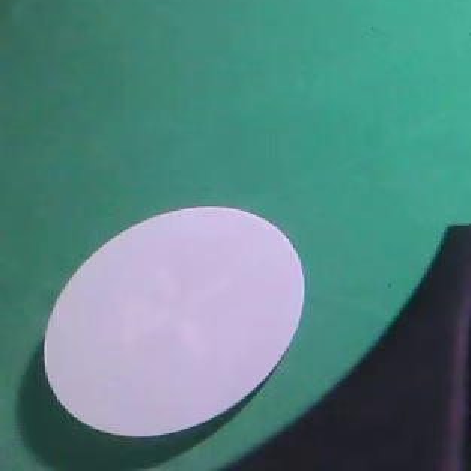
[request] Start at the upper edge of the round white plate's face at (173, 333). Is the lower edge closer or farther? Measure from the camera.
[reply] closer
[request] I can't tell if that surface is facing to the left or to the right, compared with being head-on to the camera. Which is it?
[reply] left
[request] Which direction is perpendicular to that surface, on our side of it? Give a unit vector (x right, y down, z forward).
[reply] [-0.27, -0.56, -0.79]
